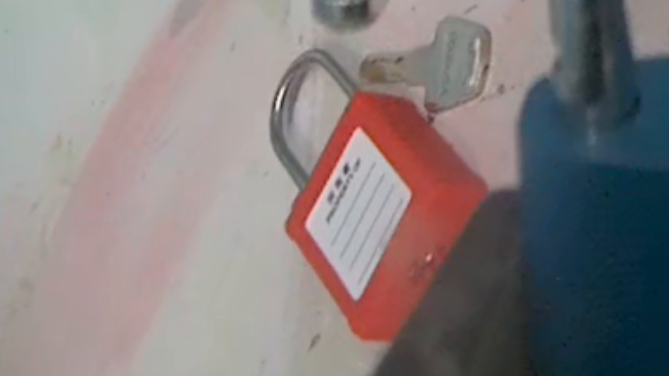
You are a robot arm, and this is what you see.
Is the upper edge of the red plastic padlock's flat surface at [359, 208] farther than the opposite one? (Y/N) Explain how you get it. Normal (right, down, forward): [-0.76, -0.15, -0.64]
Result: Y
